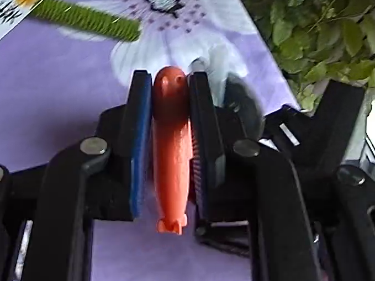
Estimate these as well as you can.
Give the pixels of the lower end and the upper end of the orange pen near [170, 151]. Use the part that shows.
[173, 234] and [168, 67]

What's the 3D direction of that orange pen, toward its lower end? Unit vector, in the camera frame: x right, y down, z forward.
[0.02, 0.95, 0.30]

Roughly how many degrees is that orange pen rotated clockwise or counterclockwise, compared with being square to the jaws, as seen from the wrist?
CCW by 2°

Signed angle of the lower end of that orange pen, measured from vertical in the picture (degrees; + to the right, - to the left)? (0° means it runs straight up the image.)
2

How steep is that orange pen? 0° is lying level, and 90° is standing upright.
33°

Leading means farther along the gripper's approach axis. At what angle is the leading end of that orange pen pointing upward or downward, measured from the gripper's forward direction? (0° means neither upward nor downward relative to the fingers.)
up by 68°

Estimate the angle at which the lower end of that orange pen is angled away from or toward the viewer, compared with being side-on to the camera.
away by 20°

